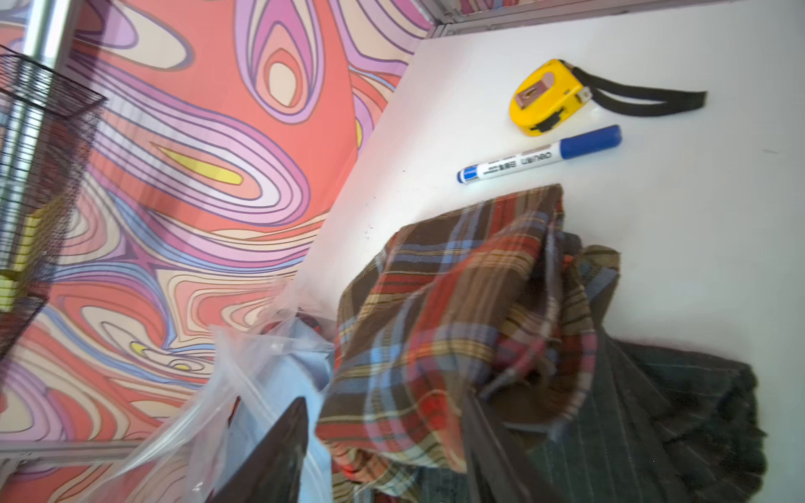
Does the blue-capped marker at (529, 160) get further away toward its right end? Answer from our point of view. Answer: nope
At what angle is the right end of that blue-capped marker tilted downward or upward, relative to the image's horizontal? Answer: upward by 15°
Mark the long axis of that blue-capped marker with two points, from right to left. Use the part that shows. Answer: (621, 134) and (457, 179)
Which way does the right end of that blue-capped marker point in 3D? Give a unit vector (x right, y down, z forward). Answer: x=0.68, y=-0.03, z=-0.73
